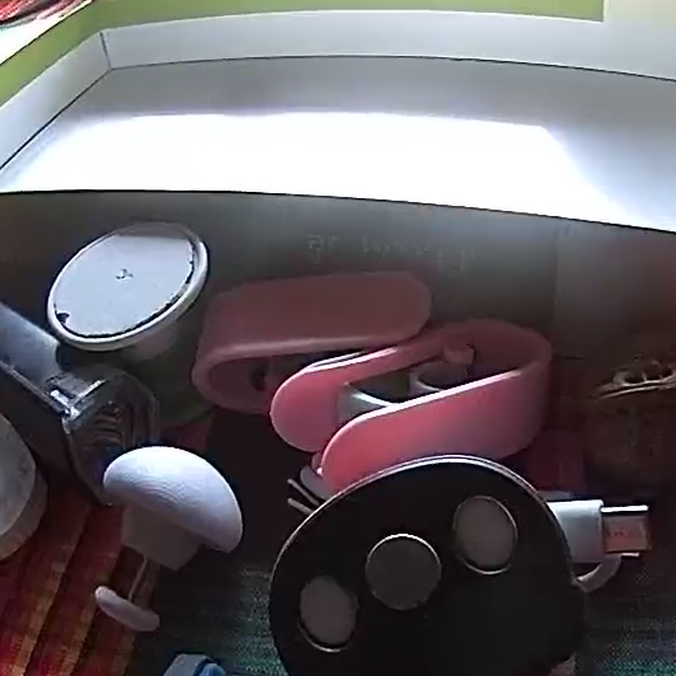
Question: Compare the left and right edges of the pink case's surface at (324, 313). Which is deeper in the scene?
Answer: left

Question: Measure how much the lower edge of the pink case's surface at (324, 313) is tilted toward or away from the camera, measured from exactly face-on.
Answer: toward by 43 degrees

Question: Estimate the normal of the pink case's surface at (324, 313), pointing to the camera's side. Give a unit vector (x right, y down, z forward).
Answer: (-0.19, -0.65, -0.74)

